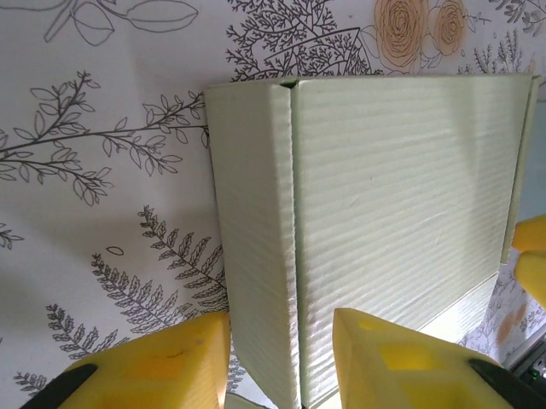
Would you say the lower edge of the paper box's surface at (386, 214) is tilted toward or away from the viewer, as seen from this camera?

away from the viewer

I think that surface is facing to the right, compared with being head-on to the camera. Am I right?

yes

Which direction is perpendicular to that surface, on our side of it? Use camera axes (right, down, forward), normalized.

(0.57, 0.22, -0.79)

